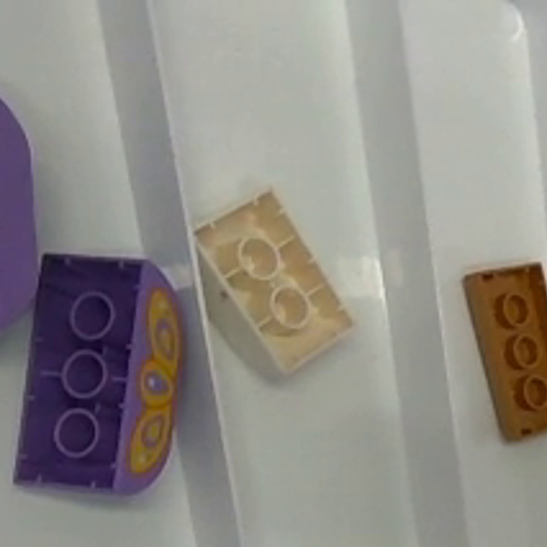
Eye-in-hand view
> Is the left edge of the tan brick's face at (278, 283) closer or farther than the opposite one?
closer
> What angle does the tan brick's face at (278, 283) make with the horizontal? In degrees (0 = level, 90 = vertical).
3°
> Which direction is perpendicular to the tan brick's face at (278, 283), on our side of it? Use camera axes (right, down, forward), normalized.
[0.40, -0.17, -0.90]
